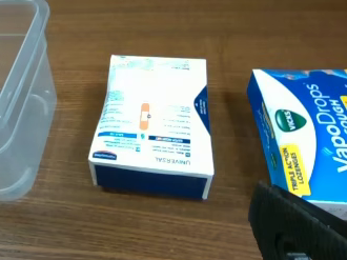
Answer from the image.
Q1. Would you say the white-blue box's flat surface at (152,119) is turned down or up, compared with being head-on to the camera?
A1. Up.

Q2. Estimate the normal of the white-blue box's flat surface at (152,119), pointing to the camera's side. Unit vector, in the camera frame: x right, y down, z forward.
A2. x=0.07, y=-0.58, z=-0.81

